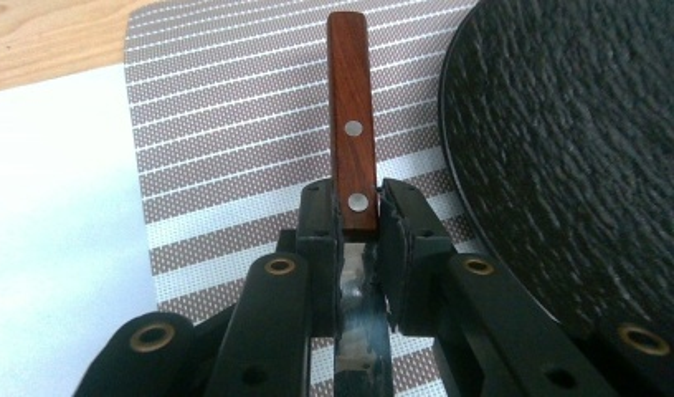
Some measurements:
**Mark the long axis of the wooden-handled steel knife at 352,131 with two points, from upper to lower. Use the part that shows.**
344,11 and 359,240

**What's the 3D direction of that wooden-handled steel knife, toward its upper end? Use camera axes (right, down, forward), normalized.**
(-0.04, -0.92, 0.38)

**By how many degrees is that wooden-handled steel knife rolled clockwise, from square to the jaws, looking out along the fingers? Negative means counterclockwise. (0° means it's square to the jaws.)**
-2

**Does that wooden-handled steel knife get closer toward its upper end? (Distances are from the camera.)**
no

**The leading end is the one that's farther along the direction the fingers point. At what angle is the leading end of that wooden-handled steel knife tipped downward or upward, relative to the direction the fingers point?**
upward by 50°

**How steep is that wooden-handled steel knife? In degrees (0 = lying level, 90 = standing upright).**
1°

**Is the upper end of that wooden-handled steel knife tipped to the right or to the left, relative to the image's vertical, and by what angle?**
to the left by 4°

